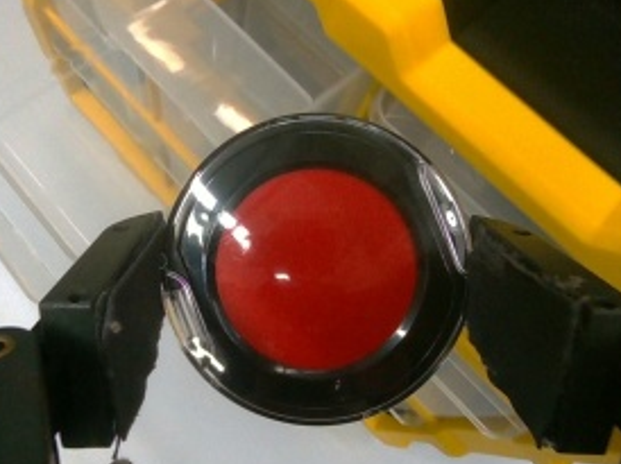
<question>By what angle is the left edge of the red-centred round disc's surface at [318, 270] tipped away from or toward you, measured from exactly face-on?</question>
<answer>4° toward.</answer>
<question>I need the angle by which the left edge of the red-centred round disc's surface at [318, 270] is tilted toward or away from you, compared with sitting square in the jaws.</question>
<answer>2° away.</answer>
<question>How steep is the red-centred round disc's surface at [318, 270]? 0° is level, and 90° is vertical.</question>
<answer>22°.</answer>
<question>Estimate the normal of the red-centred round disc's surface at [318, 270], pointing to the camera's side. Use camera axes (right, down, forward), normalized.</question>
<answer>x=0.06, y=0.01, z=-1.00</answer>
